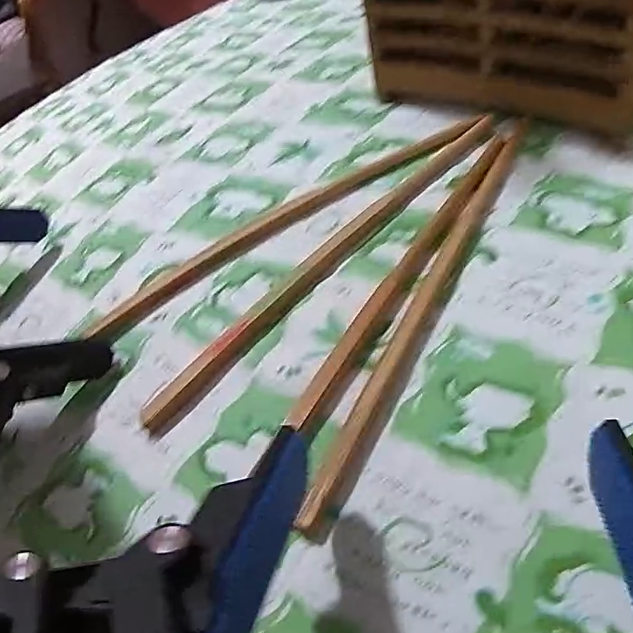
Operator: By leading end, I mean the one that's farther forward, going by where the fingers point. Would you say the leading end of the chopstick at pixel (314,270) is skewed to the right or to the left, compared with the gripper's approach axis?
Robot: to the right
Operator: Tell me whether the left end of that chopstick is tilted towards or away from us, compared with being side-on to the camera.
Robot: towards us
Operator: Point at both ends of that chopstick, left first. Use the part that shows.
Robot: (146,429) and (493,121)
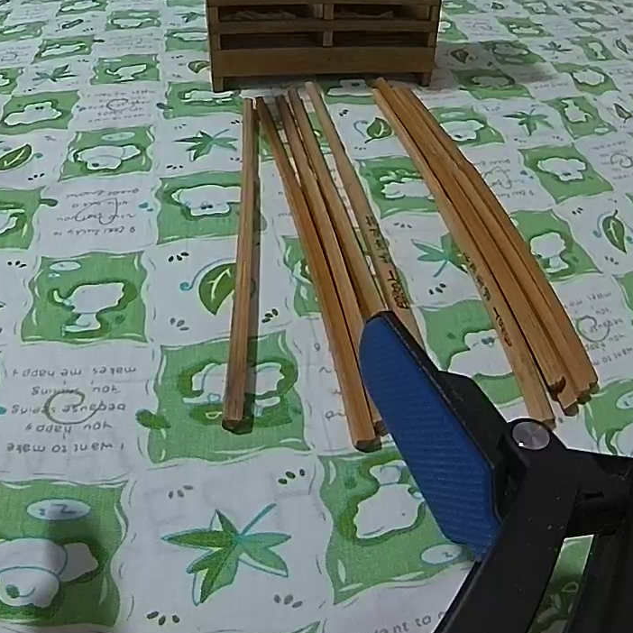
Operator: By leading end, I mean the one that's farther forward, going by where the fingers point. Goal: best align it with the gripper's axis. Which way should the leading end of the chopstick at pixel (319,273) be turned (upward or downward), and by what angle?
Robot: turn it downward by 19°
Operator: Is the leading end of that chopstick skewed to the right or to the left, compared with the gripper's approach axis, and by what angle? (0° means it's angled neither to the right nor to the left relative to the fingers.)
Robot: to the right by 2°
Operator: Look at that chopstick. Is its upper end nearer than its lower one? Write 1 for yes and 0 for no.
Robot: 0
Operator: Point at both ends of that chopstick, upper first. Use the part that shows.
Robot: (260,98) and (368,450)
